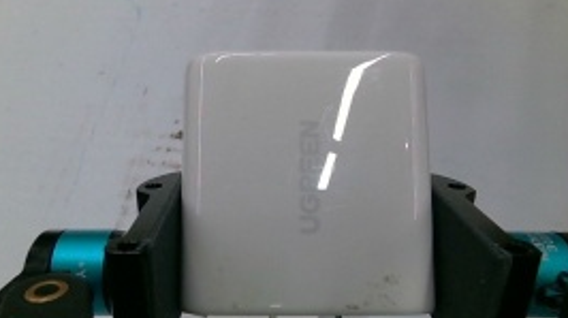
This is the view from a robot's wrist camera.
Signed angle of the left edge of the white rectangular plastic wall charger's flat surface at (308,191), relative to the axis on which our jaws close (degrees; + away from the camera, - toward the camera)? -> 2
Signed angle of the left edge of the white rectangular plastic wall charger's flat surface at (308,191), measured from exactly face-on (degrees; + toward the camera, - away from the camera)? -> 4
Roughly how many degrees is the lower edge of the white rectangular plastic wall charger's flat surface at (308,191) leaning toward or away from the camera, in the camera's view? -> 5 degrees toward the camera
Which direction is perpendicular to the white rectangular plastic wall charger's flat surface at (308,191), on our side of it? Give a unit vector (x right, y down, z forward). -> x=0.02, y=-0.15, z=-0.99
